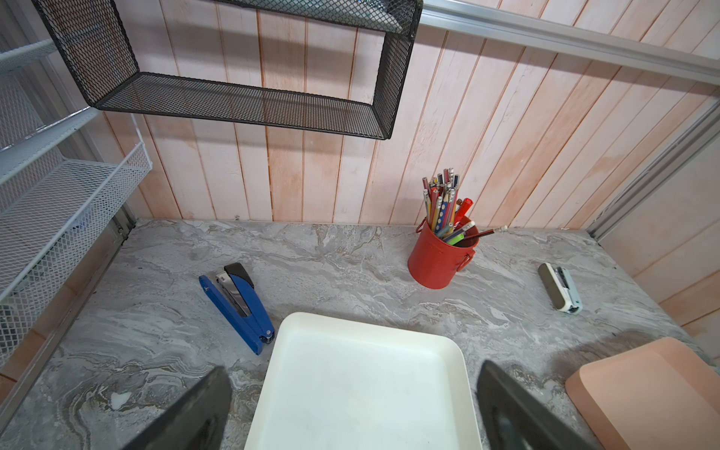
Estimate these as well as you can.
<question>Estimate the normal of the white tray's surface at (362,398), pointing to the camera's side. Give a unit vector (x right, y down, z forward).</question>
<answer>[0.16, -0.71, -0.68]</answer>
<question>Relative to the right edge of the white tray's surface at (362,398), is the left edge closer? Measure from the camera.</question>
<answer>Yep.</answer>
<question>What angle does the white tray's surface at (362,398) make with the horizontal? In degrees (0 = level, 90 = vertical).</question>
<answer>1°.</answer>
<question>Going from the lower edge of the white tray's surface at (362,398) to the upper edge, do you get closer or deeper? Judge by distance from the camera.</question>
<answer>Deeper.</answer>
